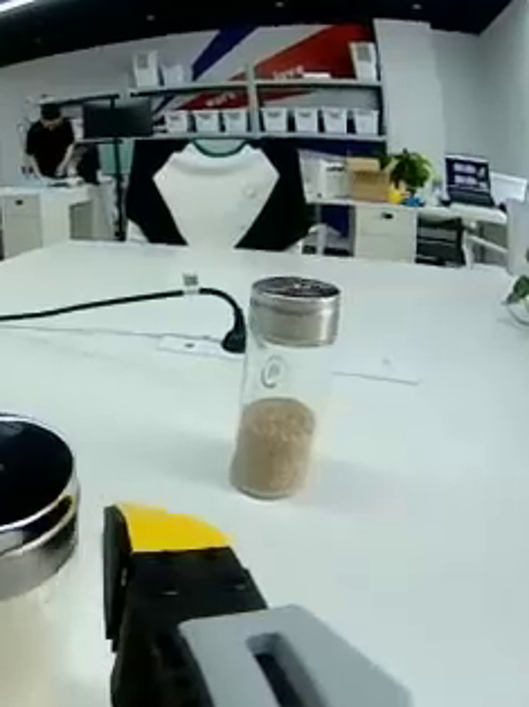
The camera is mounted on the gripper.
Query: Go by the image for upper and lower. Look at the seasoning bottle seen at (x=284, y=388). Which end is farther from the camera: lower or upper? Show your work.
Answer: Ends: upper (x=298, y=277); lower (x=258, y=497)
Axis, lower to upper (right, down, forward): (0.12, -0.92, -0.37)
Result: The lower end
